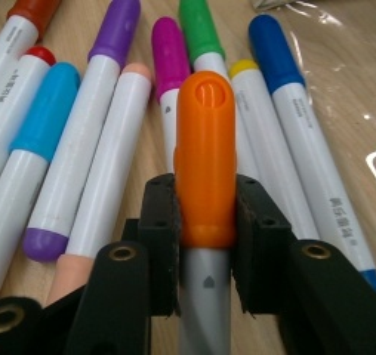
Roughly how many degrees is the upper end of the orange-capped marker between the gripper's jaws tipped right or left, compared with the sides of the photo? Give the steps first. Ends: upper column 210, row 71; lower column 208, row 247
Result: Right by 1 degree.
